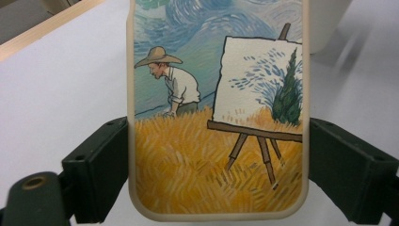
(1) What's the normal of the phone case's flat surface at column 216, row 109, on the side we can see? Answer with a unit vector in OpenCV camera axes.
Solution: (-0.01, 0.01, -1.00)
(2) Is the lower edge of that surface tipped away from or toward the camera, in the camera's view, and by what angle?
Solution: 0°
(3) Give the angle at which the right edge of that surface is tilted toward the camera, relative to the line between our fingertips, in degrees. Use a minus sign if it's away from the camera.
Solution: 1
